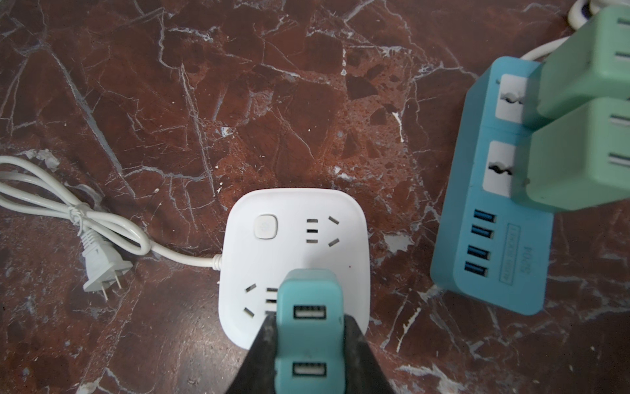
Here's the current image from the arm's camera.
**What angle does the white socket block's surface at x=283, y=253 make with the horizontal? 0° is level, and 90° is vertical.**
1°.

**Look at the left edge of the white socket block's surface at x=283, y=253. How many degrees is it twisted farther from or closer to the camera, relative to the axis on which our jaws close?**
Farther by 6°.

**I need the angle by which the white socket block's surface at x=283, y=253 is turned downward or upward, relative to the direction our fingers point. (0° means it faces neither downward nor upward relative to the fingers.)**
Up by 41°.

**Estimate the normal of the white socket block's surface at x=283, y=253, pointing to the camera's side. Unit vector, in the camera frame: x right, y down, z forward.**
(-0.06, -0.25, -0.97)

